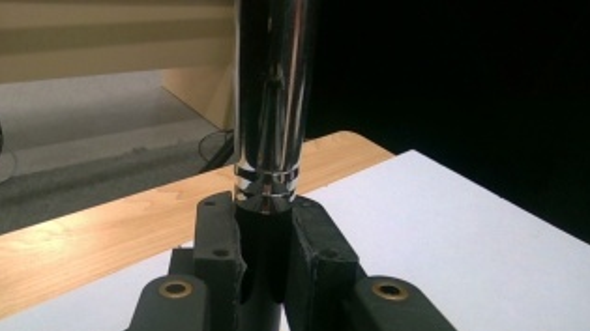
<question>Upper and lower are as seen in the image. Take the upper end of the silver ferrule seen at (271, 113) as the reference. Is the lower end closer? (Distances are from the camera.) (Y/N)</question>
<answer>N</answer>
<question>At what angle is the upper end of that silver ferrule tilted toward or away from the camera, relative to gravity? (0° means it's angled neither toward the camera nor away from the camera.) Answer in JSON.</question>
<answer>{"direction": "away", "degrees": 2}</answer>
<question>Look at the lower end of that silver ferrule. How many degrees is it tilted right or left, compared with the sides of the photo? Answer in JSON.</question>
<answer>{"direction": "left", "degrees": 4}</answer>
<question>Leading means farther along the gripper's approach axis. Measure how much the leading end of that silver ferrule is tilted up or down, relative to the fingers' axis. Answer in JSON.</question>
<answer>{"direction": "down", "degrees": 73}</answer>
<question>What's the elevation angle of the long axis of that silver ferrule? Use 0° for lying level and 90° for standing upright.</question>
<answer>83°</answer>
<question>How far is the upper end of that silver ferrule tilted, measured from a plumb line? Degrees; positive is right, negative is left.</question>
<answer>-7</answer>
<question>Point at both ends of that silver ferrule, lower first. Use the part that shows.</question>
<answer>(264, 214) and (279, 0)</answer>
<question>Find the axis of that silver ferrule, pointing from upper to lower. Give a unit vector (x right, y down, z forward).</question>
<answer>(-0.09, 0.90, 0.43)</answer>
